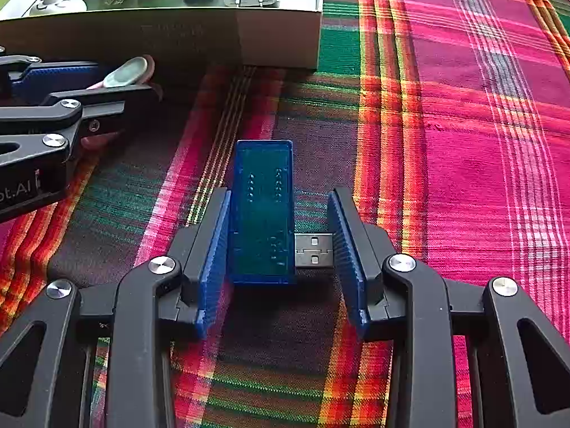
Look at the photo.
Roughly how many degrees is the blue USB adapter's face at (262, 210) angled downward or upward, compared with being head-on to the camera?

19° up

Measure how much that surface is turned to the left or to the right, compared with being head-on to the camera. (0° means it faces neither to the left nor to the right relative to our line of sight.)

9° left

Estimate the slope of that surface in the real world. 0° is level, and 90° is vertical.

6°

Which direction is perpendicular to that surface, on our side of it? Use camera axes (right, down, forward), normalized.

x=-0.10, y=-0.31, z=-0.95

